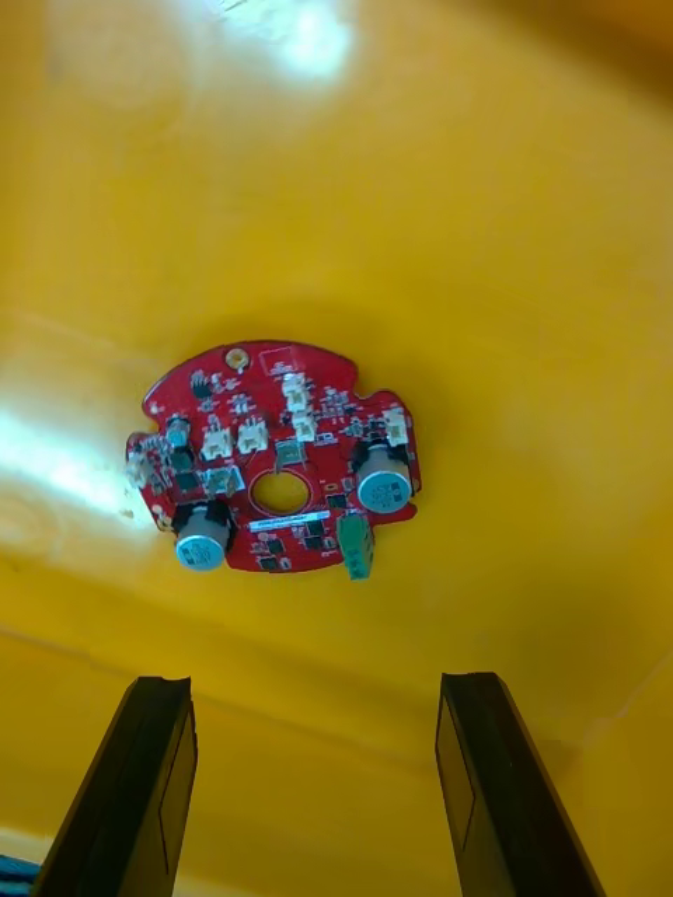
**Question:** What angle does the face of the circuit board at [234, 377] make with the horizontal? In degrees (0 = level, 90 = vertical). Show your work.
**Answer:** Normal (right, down, forward): (0.03, 0.53, -0.85)
Up: (-0.02, 0.43, -0.90)
Result: 7 degrees

